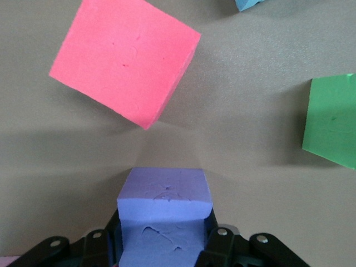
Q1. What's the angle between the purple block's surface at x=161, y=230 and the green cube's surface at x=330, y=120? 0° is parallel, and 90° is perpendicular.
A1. 86°

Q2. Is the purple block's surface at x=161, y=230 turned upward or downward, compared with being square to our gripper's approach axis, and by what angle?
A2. 4° downward

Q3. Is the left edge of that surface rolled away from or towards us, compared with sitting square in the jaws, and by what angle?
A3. 2° towards us

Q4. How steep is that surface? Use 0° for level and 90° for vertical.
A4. 2°

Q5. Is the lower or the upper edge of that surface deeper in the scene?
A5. The lower edge

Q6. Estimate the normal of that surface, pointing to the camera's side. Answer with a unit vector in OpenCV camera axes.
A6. (0.04, 0.18, -0.98)

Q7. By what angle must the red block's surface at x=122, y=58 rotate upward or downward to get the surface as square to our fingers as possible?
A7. Turn it 3° upward

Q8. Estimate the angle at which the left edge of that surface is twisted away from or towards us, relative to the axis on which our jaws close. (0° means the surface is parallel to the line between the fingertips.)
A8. 1° towards us

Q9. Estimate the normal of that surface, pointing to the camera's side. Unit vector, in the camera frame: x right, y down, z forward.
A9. (0.01, 0.16, -0.99)

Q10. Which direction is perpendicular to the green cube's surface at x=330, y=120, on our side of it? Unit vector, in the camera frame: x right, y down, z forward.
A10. (-1.00, -0.07, 0.02)

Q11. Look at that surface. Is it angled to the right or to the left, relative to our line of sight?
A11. To the left

